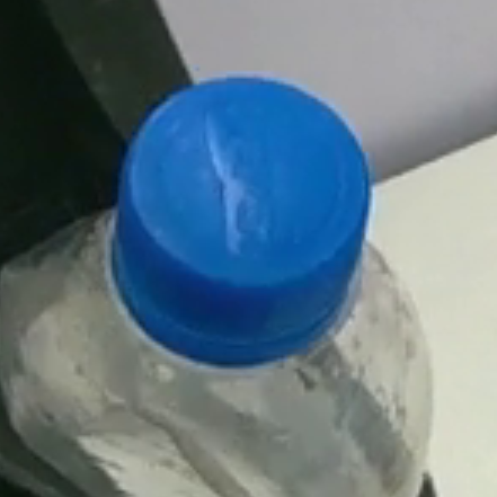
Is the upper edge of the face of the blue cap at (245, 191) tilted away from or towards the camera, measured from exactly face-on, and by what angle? Away from the camera by 23°
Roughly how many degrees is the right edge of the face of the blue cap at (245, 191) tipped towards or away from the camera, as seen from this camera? Away from the camera by 4°
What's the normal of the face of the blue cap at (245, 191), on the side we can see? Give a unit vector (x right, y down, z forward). x=0.07, y=-0.35, z=-0.93
